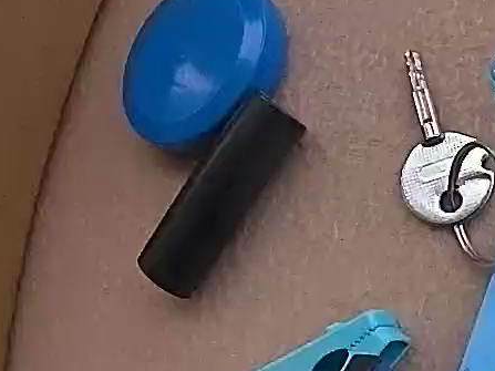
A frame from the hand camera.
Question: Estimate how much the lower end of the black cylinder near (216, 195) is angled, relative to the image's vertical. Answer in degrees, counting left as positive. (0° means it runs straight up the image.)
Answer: 32

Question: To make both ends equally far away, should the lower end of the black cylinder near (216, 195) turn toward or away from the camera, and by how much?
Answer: turn it toward the camera by 13 degrees

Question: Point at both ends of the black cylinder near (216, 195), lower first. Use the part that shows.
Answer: (160, 288) and (276, 104)

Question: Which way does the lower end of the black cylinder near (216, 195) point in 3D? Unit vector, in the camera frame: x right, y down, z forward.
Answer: [-0.55, 0.81, 0.18]

